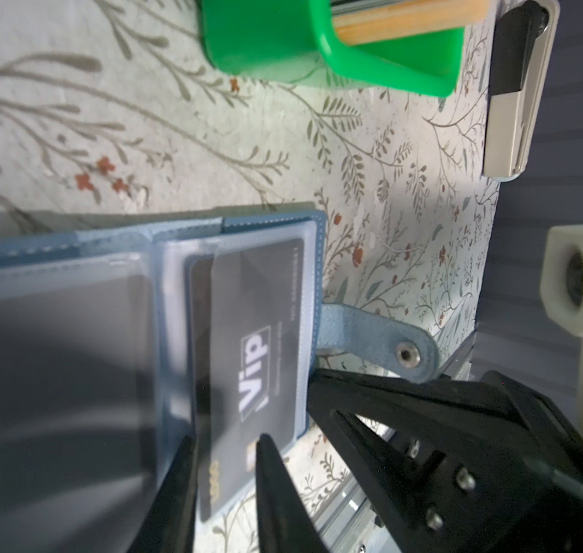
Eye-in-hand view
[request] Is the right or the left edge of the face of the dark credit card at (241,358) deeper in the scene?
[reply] Right
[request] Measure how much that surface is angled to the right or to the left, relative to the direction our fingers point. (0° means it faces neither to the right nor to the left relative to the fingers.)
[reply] Right by 43 deg
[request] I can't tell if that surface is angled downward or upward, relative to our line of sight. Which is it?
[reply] Down
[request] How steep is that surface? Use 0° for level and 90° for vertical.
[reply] 1 deg
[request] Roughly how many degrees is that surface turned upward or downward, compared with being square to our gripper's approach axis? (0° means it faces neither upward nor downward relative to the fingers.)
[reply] Up by 13 deg
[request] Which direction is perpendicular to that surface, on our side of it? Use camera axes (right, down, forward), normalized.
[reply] x=0.82, y=0.17, z=-0.55
